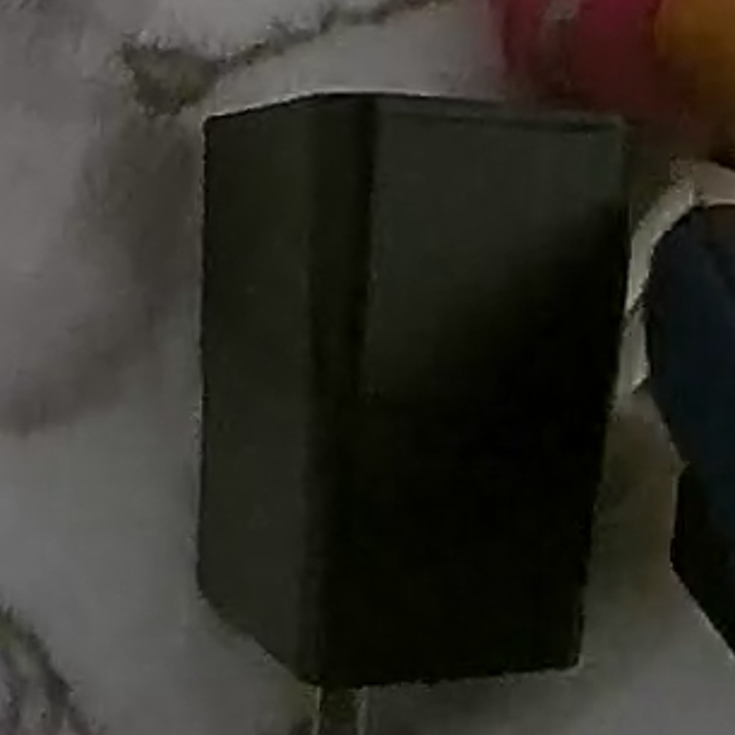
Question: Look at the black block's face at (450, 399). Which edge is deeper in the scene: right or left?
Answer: Right

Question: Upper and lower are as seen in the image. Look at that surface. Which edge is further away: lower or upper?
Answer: Lower

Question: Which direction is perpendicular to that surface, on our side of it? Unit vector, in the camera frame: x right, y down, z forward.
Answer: x=0.33, y=0.14, z=-0.93

